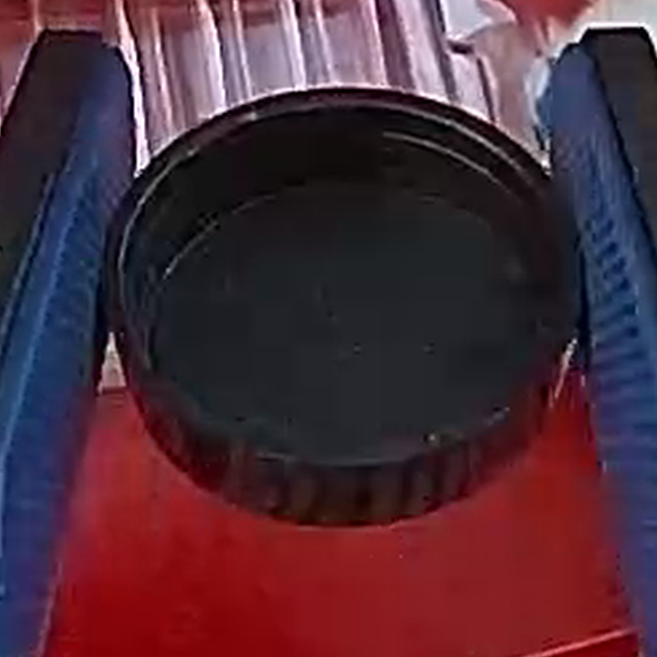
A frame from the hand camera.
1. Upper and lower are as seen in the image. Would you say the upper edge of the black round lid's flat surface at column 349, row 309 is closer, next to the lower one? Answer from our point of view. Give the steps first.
Normal (right, down, forward): (-0.02, -0.51, -0.86)
Result: no
